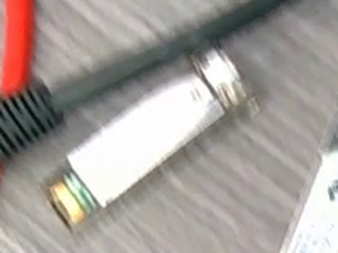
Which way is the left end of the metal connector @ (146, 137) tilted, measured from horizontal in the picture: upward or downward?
Down.
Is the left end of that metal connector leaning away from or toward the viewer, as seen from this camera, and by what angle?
Away by 4°.
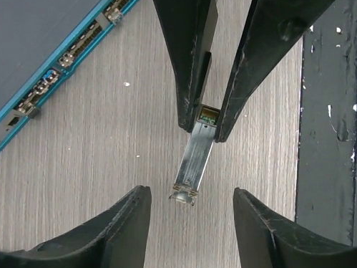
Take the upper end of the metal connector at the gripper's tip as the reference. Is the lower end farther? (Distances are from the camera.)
No.
